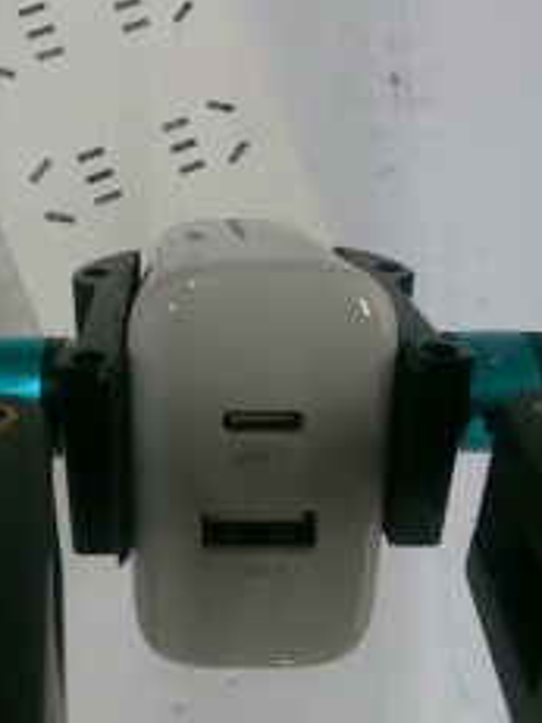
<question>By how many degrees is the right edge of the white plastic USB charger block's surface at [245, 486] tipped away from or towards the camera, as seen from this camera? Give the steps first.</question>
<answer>Normal (right, down, forward): x=0.12, y=0.32, z=-0.94
Result: 6° away.</answer>
